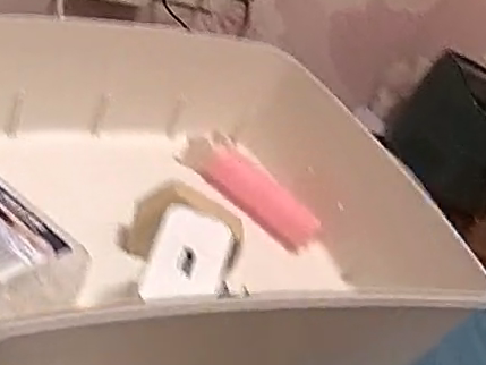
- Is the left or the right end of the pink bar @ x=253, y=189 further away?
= the left end
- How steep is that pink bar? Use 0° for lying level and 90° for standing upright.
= 3°
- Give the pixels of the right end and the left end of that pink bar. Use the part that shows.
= x=314, y=243 and x=190, y=137
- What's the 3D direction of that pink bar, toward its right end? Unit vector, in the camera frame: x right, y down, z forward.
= [0.72, 0.63, -0.31]
